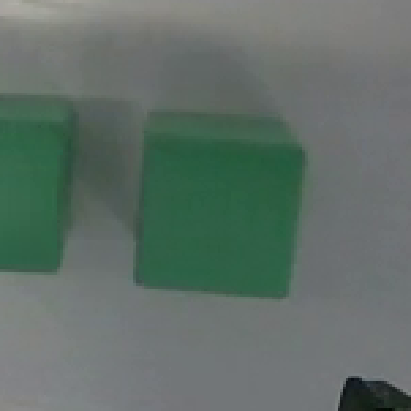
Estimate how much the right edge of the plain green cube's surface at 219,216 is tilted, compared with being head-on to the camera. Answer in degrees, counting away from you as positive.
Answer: 3
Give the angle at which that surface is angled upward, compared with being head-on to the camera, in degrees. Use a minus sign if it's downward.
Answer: -16
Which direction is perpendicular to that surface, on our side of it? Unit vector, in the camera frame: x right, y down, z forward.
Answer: [0.04, 0.27, -0.96]
